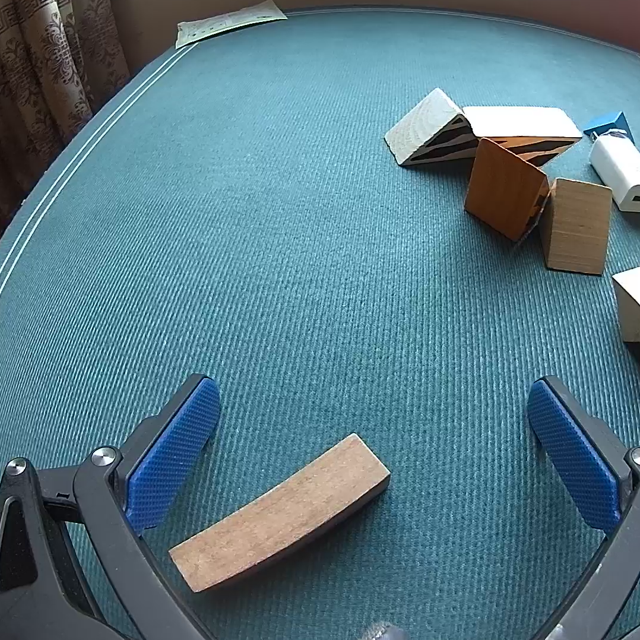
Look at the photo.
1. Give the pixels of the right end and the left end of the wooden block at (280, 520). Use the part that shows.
(375, 455) and (181, 575)
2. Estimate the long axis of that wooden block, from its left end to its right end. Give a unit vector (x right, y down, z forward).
(0.82, -0.54, 0.19)
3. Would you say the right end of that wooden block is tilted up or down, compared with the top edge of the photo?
Up
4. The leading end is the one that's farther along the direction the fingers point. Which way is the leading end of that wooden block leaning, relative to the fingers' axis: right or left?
Right
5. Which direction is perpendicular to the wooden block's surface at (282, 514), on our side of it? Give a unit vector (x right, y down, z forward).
(-0.11, -0.47, -0.88)
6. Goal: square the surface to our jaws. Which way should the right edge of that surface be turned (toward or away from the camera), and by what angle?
0 deg
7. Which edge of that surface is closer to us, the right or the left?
Right
